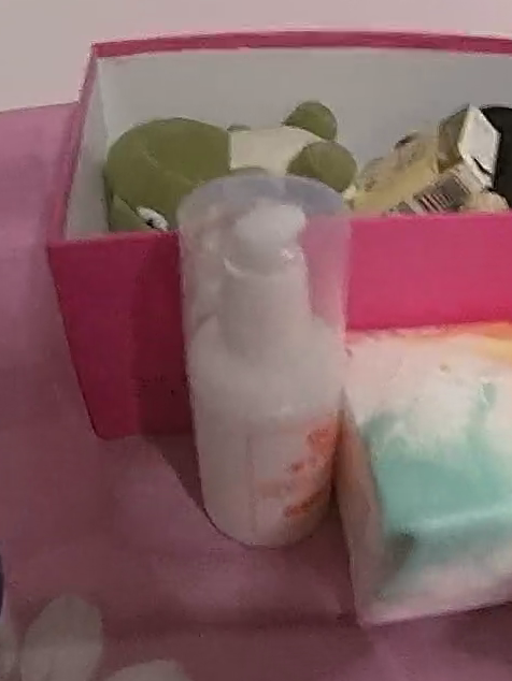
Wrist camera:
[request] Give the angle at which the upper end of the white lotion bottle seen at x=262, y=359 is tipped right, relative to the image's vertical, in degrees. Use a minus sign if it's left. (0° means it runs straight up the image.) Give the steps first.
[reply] Ends: upper x=259, y=171; lower x=266, y=547
Result: -1
